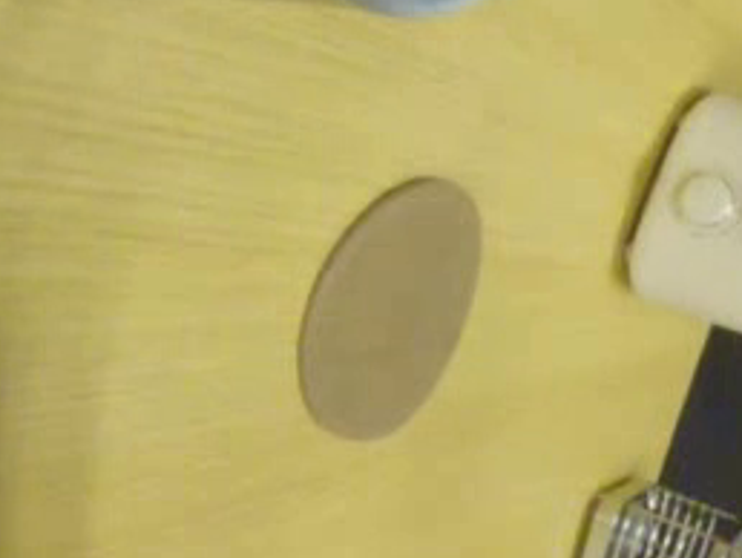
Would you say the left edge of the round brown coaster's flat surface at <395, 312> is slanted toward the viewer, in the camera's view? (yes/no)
yes
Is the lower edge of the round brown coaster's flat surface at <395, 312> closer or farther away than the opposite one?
farther away
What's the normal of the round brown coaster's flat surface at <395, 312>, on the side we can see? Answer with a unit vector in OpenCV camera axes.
(0.78, 0.31, -0.55)
